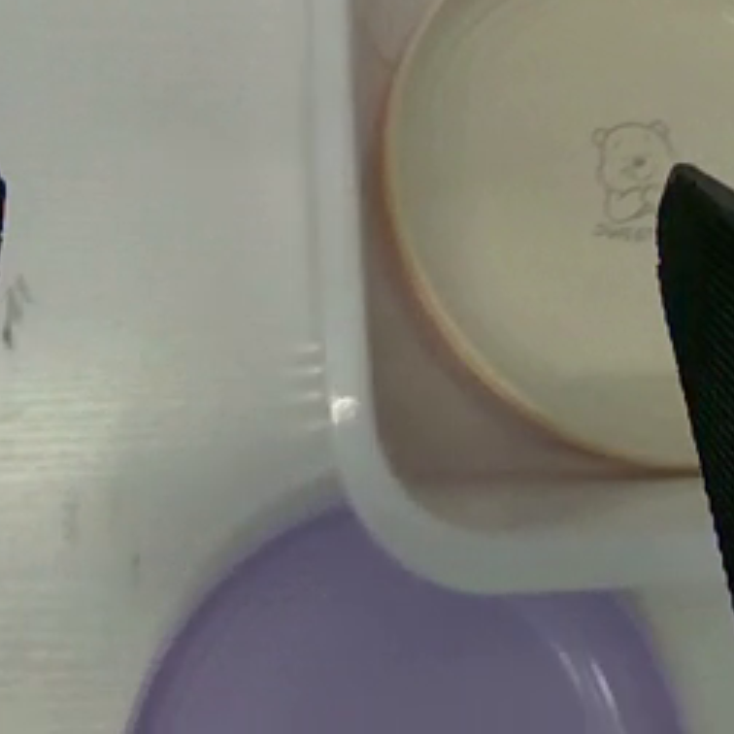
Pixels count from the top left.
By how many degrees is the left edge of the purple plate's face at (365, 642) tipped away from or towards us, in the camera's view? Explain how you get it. Normal (right, down, forward): [0.12, -0.04, -0.99]
Result: 7° towards us
